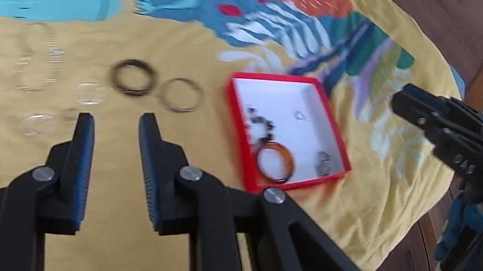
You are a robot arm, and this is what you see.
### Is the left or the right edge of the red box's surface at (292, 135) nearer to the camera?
the left edge

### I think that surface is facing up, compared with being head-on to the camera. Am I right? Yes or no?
yes

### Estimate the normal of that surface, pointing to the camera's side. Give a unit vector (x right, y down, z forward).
x=0.43, y=-0.49, z=-0.76

